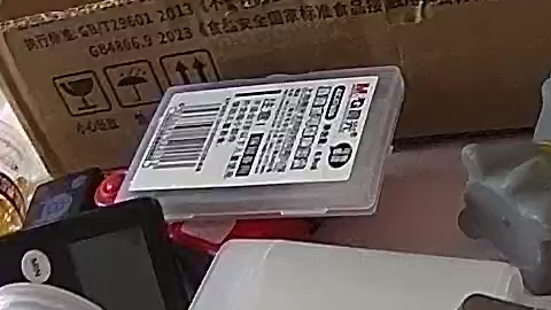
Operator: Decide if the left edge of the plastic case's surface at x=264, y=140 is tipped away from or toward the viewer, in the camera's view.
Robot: Away from the viewer.
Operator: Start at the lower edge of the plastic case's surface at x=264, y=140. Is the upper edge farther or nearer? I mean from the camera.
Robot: Farther.
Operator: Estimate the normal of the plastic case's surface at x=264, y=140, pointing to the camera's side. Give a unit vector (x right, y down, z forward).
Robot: x=-0.33, y=-0.68, z=-0.65
